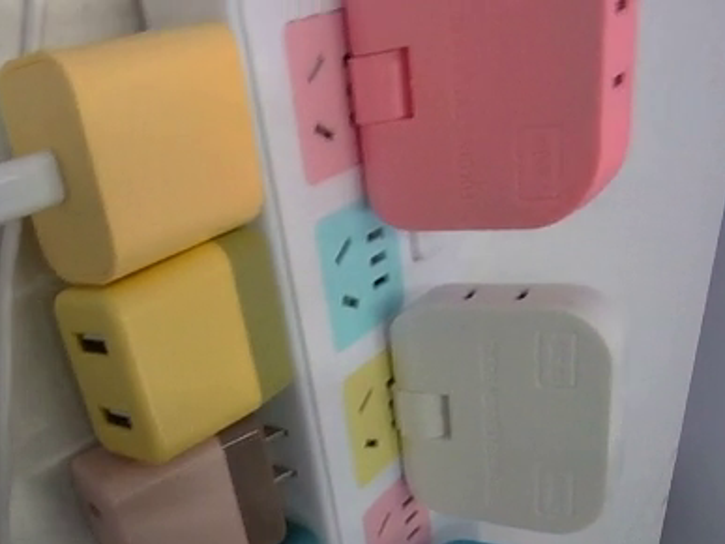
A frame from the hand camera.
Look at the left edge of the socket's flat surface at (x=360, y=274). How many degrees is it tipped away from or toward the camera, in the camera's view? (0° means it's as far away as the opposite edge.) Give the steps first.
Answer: Normal (right, down, forward): [0.80, 0.05, -0.60]
Result: 53 degrees toward
